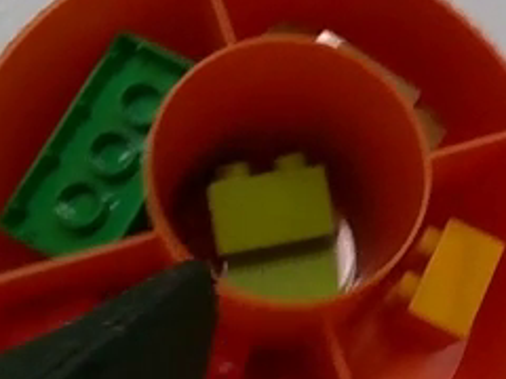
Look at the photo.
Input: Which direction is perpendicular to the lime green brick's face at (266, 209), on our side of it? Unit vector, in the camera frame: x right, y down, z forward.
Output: (0.09, -0.10, -0.99)
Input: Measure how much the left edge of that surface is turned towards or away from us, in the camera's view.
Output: towards us by 6 deg
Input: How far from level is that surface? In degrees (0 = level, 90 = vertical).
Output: 12 deg
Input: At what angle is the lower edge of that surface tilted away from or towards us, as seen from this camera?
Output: towards us by 5 deg
